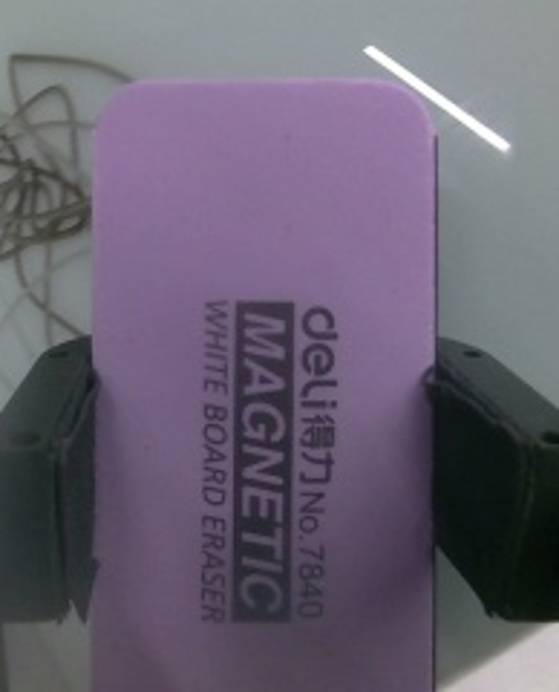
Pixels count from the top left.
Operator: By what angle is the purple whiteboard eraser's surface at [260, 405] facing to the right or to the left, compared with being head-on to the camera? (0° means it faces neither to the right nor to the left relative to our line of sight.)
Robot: 2 deg to the right
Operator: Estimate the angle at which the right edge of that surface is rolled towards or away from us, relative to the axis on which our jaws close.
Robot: 4 deg towards us
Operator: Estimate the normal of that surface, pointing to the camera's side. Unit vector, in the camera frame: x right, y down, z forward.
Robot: x=0.06, y=-0.03, z=-1.00
